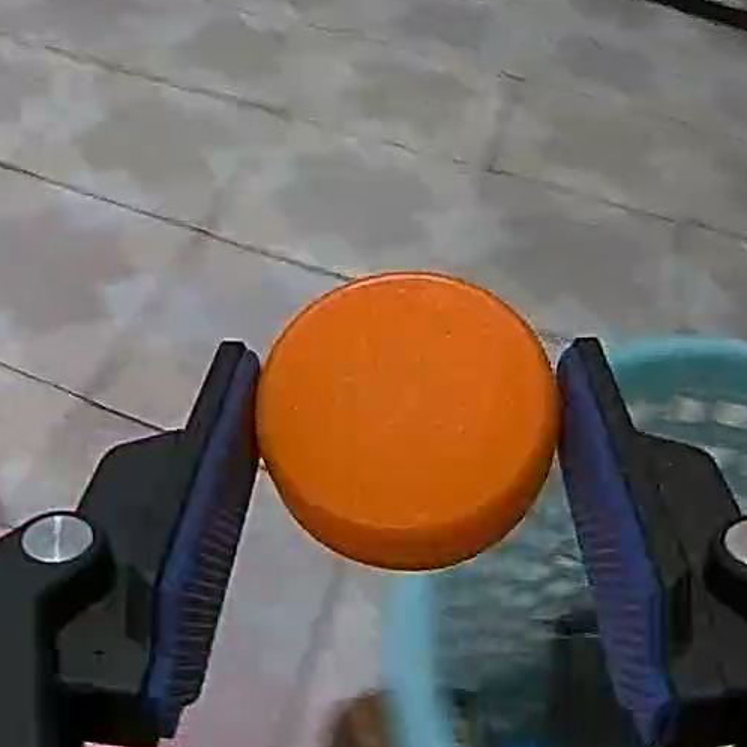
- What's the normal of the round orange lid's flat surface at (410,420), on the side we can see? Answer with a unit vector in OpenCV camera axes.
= [-0.08, -0.40, -0.91]
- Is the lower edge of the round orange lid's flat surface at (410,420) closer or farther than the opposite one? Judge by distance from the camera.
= closer
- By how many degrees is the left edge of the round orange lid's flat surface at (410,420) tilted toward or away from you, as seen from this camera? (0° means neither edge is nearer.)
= 3° away
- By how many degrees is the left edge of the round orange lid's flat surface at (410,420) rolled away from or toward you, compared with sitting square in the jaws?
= 4° away
